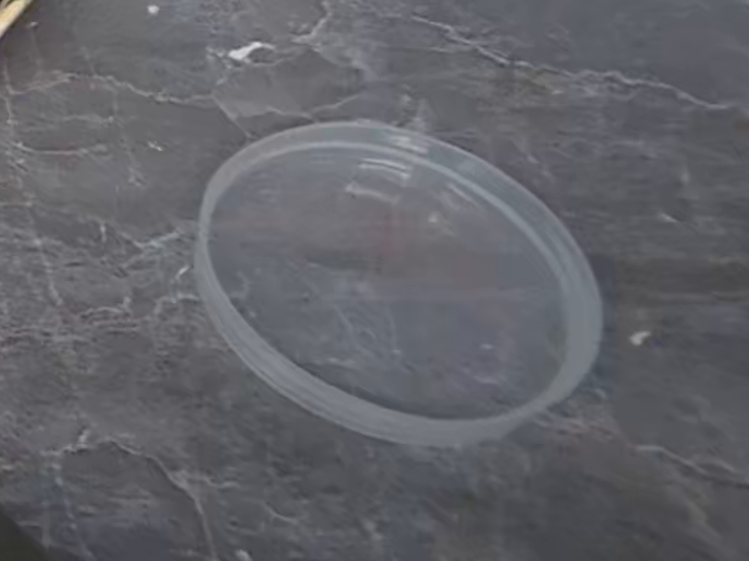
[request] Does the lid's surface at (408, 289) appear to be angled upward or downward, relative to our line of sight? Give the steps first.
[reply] Normal (right, down, forward): [0.22, -0.44, -0.87]
Result: Upward.
